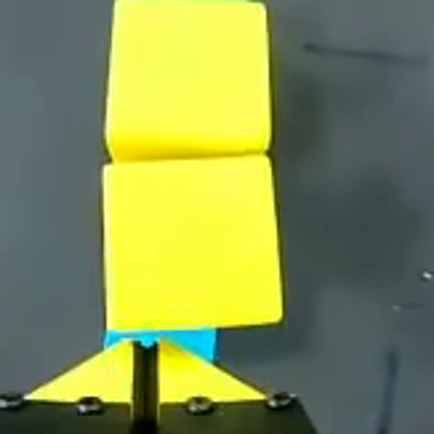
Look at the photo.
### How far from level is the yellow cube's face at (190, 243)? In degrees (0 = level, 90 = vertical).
1°.

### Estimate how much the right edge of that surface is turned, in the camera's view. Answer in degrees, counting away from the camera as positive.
2

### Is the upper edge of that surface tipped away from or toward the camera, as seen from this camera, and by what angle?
6° away.

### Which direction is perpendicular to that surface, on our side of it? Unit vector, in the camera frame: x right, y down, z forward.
(0.07, -0.15, -0.99)

